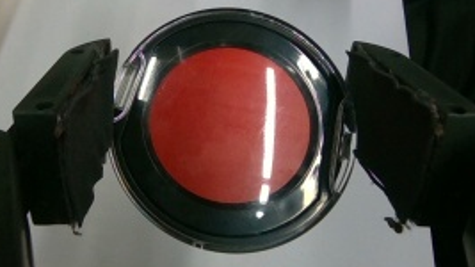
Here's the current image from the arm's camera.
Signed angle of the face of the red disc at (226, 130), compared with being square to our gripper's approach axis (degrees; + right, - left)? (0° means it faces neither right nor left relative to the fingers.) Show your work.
Normal (right, down, forward): [0.13, -0.05, -0.99]
Fingers: [-0.10, -0.50, 0.86]
Result: 1
